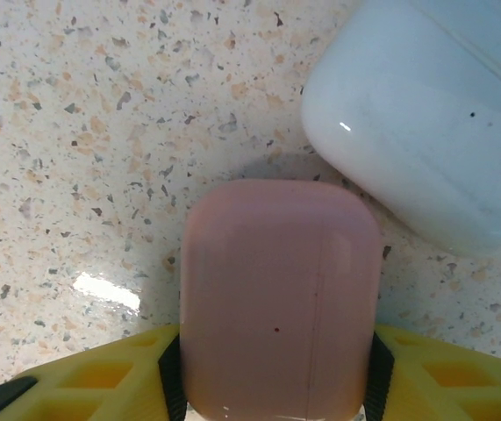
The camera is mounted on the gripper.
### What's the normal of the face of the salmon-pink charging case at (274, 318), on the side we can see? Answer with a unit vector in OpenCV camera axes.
x=-0.09, y=0.10, z=-0.99

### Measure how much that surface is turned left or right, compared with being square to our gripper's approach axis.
Left by 2 degrees.

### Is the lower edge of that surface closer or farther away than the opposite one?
Farther away.

